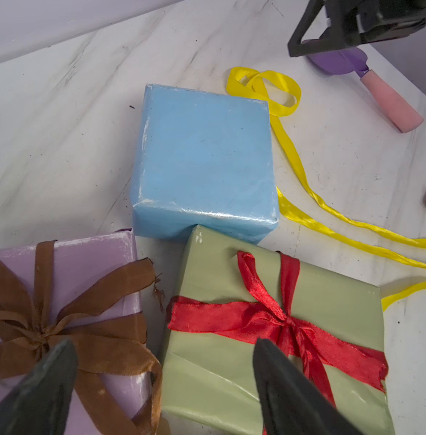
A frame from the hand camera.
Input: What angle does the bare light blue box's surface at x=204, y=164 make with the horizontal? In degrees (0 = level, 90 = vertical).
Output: 1 deg.
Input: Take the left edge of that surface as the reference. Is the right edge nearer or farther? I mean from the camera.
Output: Farther.
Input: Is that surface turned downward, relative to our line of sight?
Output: No.
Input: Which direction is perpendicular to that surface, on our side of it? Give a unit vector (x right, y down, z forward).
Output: [0.26, -0.33, -0.91]
